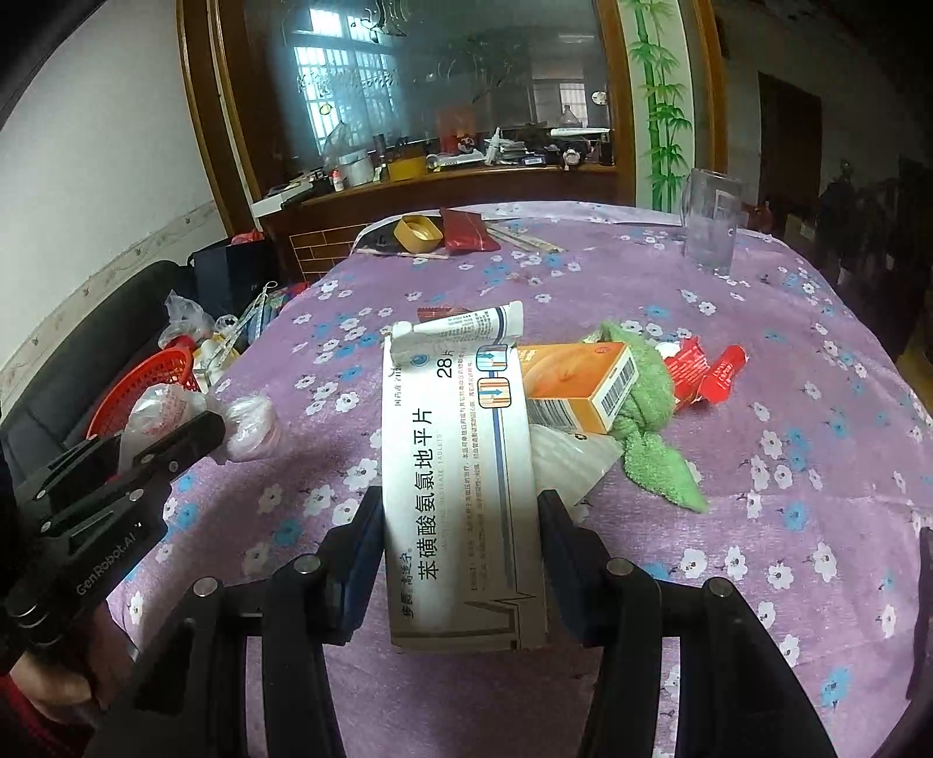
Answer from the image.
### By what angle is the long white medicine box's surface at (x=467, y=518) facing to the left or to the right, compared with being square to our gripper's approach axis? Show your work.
Normal (right, down, forward): (0.02, -0.44, -0.90)
Fingers: (-0.02, -0.19, 0.98)
Result: 0°

